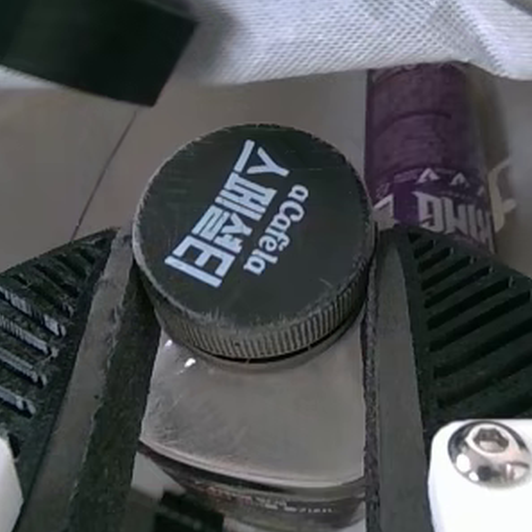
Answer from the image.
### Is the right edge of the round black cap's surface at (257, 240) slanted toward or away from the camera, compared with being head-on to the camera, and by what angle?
Toward by 6°.

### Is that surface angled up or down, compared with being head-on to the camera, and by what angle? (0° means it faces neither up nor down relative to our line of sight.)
Up by 24°.

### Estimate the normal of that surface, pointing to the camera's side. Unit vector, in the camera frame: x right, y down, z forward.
(-0.09, -0.37, -0.92)

